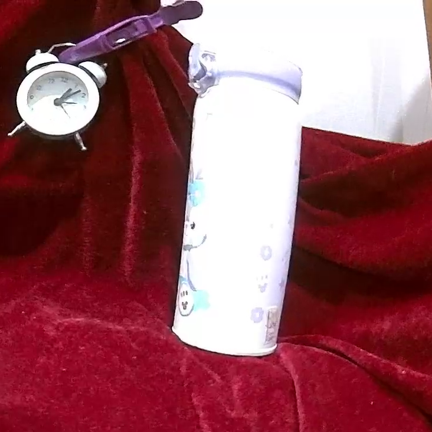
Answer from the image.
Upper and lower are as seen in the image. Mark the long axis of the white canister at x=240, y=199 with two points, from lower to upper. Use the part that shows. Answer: x=222, y=353 and x=245, y=47
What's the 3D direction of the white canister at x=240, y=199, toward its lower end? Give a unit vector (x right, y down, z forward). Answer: [-0.10, 0.99, -0.04]
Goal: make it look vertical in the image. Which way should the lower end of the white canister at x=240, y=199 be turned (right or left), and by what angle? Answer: turn it right by 4°
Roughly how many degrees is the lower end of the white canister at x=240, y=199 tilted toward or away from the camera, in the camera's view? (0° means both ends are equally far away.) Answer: toward the camera by 5°
